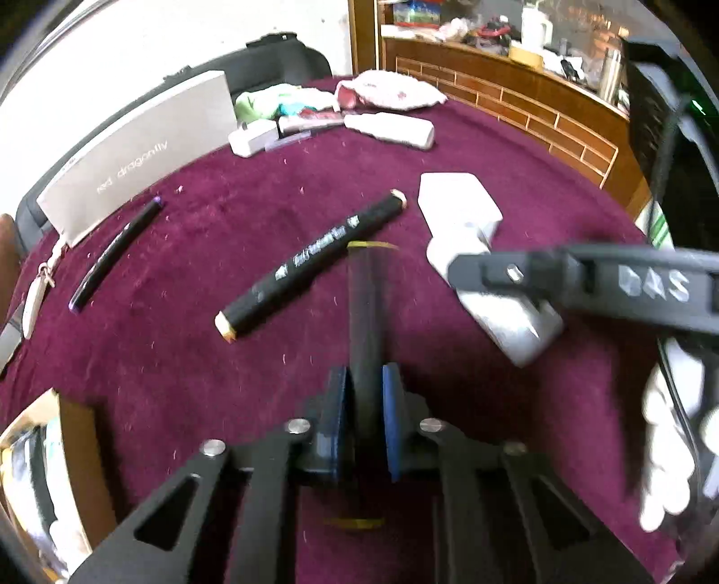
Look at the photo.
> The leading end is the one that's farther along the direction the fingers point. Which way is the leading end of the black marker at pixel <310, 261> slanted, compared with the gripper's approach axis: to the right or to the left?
Right.
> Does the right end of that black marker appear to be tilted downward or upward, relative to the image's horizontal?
Up.
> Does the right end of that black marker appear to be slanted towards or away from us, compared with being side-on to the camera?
Away.
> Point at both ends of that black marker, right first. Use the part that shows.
<404, 196> and <220, 332>
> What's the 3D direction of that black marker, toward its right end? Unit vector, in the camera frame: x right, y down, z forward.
(0.70, -0.60, 0.40)
